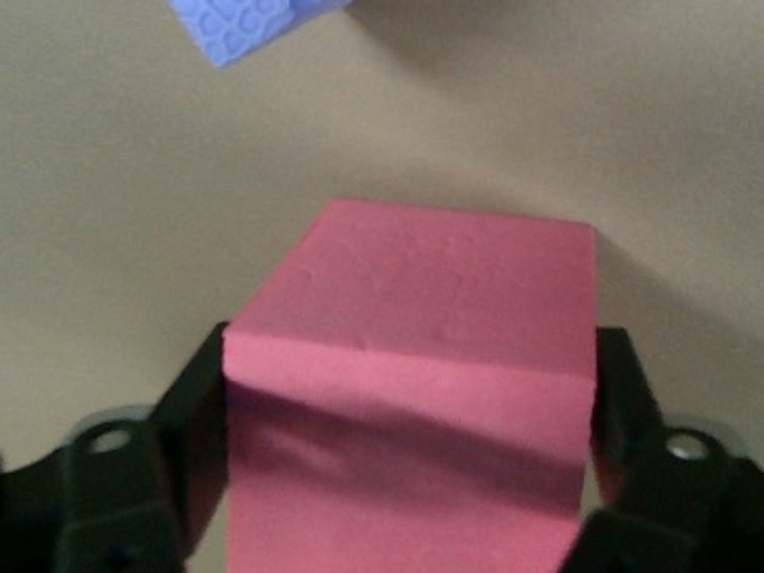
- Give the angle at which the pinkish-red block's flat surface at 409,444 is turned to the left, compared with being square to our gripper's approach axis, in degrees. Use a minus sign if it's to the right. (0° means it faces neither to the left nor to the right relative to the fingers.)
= 5
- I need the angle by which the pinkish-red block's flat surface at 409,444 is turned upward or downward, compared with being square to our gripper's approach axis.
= down by 8 degrees
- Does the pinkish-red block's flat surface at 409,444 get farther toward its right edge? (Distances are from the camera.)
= no
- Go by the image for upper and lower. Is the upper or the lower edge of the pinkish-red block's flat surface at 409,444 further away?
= lower
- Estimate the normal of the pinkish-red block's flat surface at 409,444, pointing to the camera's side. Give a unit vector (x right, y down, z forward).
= x=-0.19, y=0.46, z=-0.87
